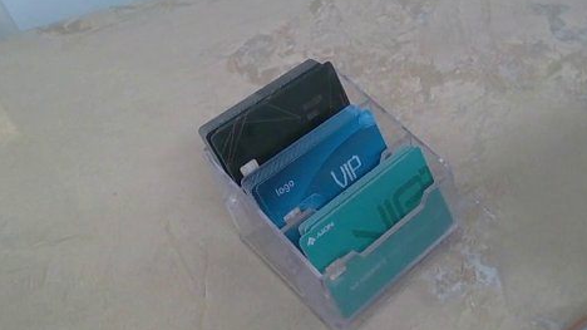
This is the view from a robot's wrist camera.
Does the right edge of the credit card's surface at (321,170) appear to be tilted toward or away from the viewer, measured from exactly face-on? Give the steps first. Normal (right, down, forward): x=0.44, y=-0.03, z=-0.90
Result: away
